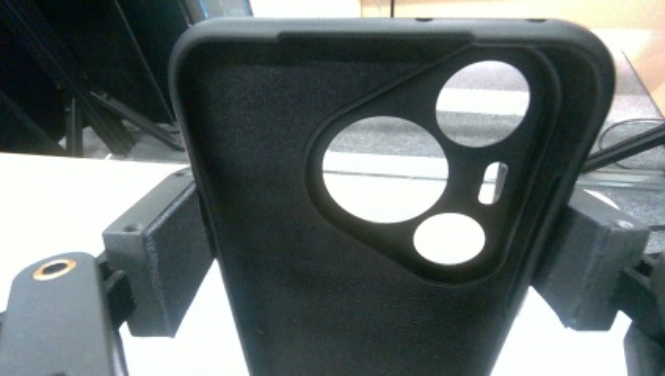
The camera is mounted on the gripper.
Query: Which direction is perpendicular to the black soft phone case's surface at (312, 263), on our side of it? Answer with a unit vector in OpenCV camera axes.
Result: [-0.07, 0.44, -0.89]
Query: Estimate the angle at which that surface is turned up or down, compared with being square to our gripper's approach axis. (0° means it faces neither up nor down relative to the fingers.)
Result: down by 9°
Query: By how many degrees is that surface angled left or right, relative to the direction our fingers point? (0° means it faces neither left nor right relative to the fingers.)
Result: left by 4°
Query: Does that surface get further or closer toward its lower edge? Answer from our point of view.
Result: further
